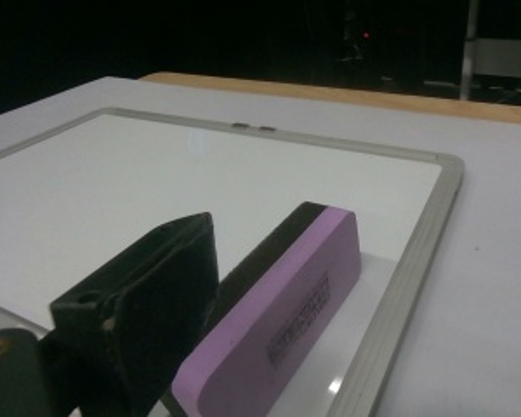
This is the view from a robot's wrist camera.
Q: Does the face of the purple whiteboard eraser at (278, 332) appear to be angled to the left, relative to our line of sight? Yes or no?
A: No
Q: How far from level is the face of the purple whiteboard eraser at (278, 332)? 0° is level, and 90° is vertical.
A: 85 degrees
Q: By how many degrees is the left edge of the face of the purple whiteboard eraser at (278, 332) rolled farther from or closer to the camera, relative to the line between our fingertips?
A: Closer to the camera by 61 degrees
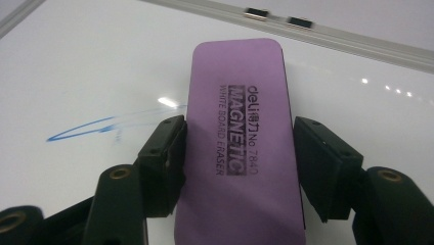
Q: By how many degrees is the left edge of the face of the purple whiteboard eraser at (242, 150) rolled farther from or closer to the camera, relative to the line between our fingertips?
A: Farther from the camera by 8 degrees
